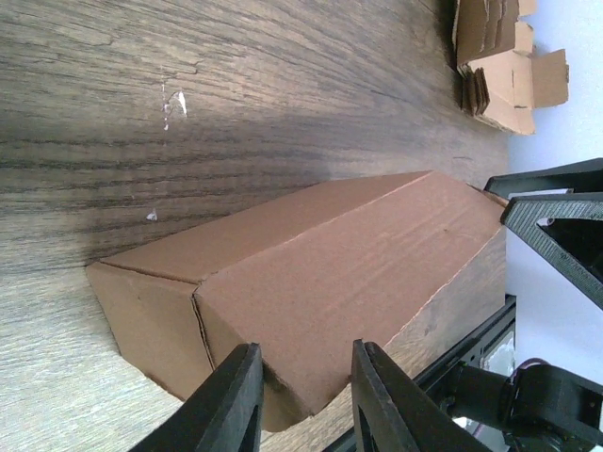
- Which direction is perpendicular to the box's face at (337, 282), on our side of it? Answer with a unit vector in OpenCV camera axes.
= x=0.26, y=-0.77, z=-0.58
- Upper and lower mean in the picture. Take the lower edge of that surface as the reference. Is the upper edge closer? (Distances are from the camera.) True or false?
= false
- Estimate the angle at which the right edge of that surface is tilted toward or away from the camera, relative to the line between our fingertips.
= 16° away
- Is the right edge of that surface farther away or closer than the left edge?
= farther away
